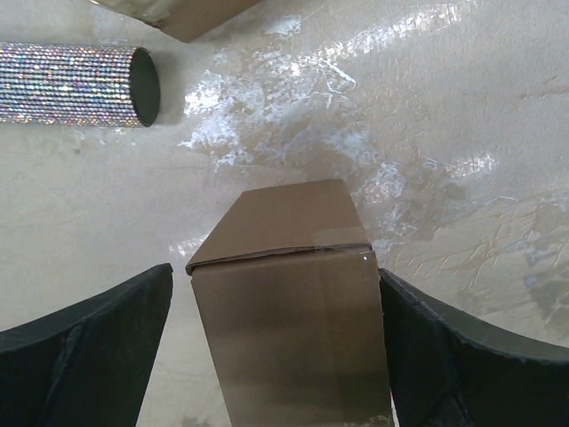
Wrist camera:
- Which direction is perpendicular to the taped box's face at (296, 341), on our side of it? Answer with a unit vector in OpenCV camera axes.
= (-0.03, 0.25, -0.97)
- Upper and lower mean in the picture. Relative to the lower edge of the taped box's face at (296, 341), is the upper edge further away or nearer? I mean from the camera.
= Nearer.
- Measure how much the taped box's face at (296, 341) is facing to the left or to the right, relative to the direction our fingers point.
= 2 deg left.
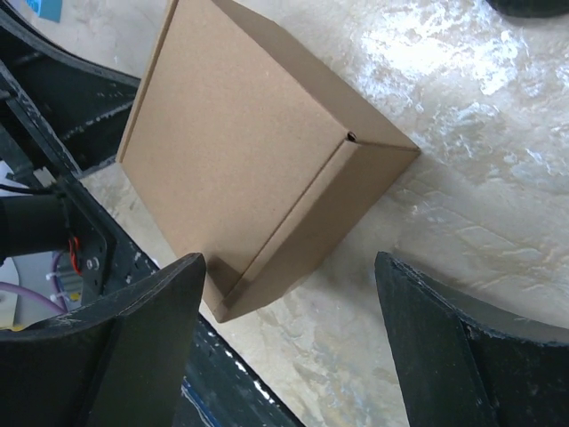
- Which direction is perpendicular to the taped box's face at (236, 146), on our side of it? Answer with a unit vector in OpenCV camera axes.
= (-0.63, 0.09, -0.77)
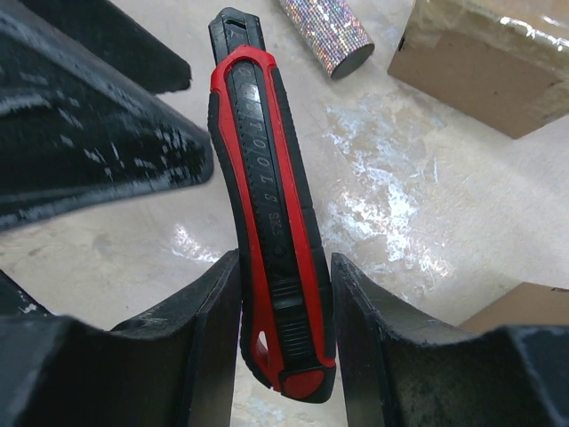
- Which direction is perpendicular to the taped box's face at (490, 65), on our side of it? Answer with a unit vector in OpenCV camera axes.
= (-0.48, 0.88, 0.02)
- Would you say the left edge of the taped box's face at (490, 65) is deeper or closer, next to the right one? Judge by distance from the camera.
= Deeper.
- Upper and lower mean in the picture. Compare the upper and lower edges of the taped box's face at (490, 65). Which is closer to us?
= Upper.
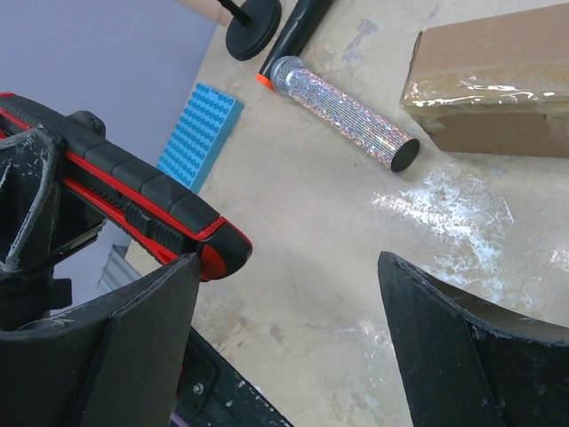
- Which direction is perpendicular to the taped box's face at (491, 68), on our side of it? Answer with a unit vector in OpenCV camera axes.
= (-0.64, -0.23, -0.74)
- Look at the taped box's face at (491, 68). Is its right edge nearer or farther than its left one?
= Nearer.
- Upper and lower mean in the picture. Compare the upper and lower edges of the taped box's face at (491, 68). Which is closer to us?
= Lower.
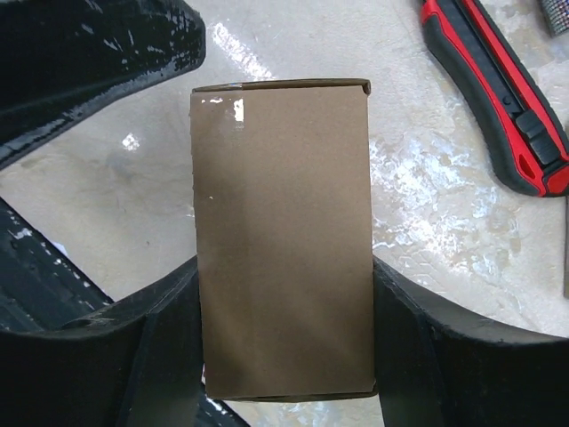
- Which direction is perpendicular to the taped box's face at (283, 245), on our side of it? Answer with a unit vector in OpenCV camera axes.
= (0.00, 0.02, -1.00)
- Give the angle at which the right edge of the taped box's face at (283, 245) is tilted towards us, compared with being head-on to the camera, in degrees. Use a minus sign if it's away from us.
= 0
